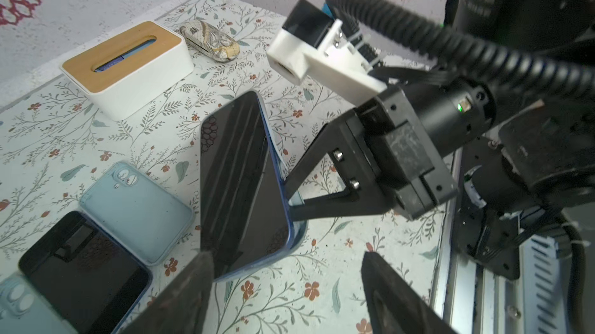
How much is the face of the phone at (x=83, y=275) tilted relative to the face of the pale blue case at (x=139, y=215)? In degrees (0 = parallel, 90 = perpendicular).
1°.
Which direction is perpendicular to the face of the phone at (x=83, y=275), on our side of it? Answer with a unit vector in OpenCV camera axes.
[0.07, -0.45, -0.89]
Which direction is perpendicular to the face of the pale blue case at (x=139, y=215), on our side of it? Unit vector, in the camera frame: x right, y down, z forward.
[0.05, -0.46, -0.89]
